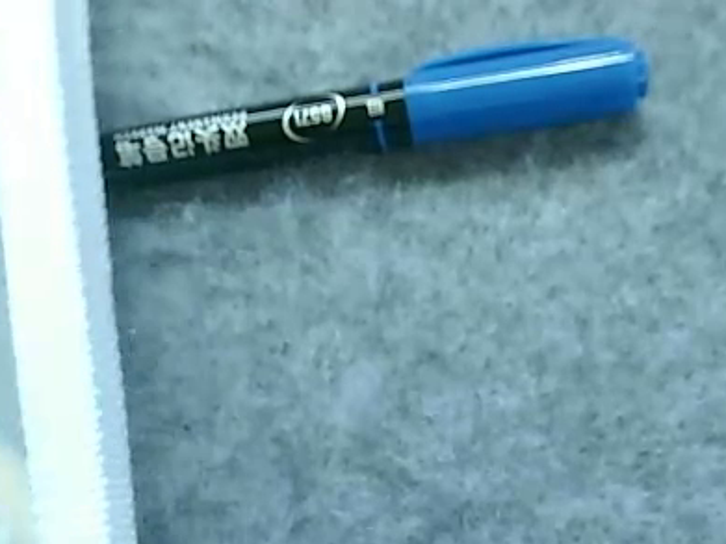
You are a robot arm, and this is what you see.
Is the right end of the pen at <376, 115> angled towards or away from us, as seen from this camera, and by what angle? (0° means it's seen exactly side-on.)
6 deg towards us.
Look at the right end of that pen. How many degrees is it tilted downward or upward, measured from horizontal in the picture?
10 deg upward.
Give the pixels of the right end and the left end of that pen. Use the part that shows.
<647, 66> and <102, 163>
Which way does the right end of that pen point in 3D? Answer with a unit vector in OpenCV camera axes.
[0.98, -0.17, -0.14]
